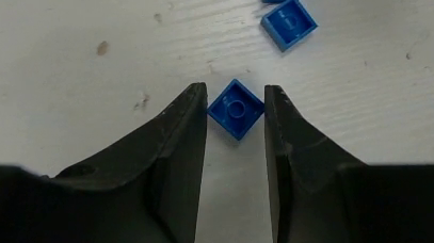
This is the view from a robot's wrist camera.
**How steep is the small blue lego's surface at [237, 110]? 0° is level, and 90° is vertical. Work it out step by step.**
Normal (right, down, forward): x=0.05, y=-0.02, z=-1.00
Up: x=0.00, y=-0.01, z=-1.00
Result: 3 degrees

